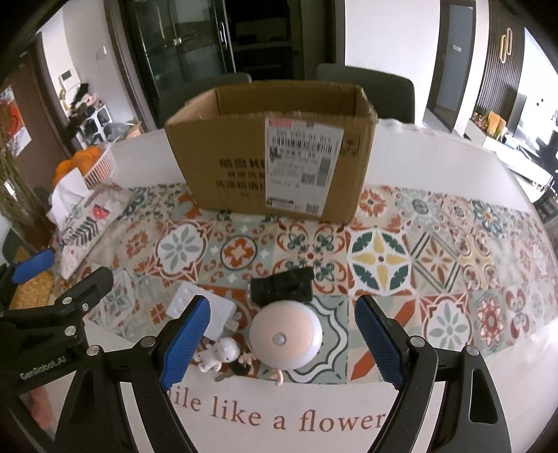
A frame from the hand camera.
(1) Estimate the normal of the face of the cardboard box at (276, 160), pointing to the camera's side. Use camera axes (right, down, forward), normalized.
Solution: x=-0.21, y=0.78, z=-0.59
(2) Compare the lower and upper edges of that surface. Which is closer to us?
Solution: The upper edge.
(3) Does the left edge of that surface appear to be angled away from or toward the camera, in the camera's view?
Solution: Away from the camera.
